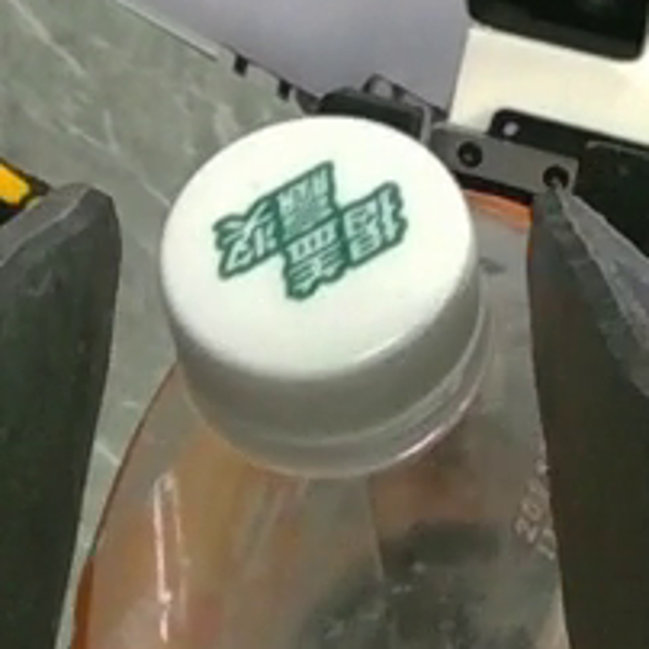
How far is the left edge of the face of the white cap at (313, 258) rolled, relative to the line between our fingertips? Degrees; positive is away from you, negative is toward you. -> 5
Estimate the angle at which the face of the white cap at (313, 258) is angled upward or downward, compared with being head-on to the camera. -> up by 27 deg
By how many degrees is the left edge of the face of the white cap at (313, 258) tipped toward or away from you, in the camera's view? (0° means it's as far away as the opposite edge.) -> away by 7 deg
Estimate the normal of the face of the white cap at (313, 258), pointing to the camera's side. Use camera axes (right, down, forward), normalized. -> (-0.11, -0.41, -0.90)
